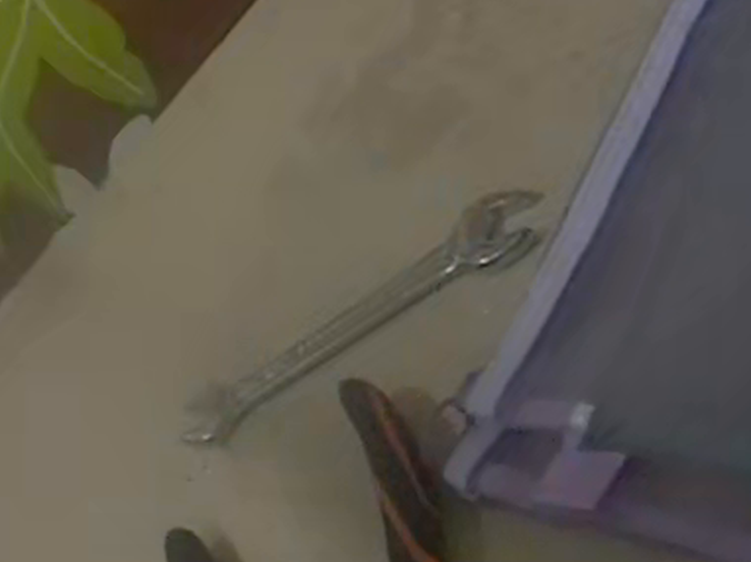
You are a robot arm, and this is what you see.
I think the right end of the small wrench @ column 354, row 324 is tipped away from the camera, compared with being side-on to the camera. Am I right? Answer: no
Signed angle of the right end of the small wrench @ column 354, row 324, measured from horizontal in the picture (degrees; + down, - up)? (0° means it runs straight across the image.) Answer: -33
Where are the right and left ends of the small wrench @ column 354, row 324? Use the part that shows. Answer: column 543, row 199 and column 182, row 437
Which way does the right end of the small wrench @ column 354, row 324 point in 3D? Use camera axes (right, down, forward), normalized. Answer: x=0.80, y=-0.56, z=-0.21
